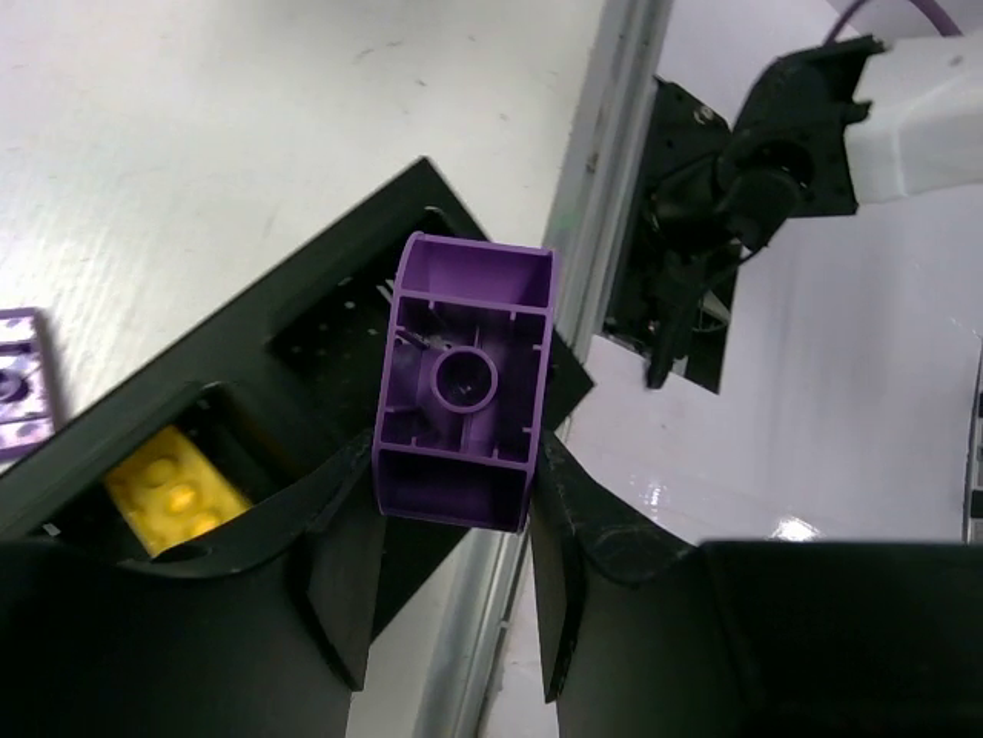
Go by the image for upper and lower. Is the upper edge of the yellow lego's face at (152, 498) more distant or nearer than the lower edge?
More distant

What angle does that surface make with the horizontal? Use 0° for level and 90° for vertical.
36°

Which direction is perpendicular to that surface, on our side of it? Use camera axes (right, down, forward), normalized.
(0.01, -0.51, -0.86)

